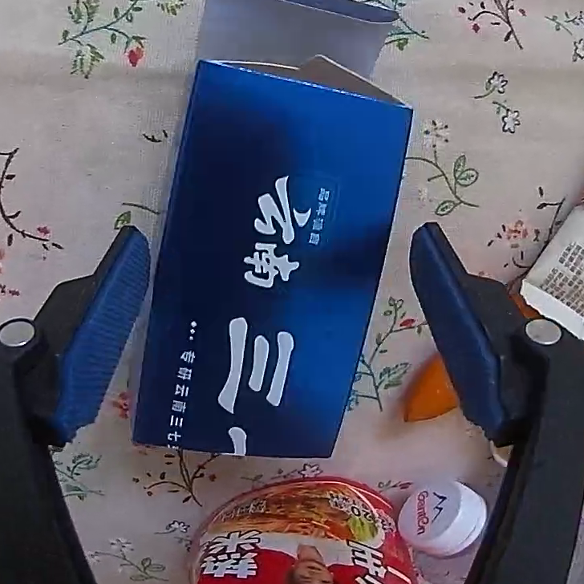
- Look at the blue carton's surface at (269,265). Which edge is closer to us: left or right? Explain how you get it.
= Normal (right, down, forward): [0.19, 0.33, -0.93]
Result: Left
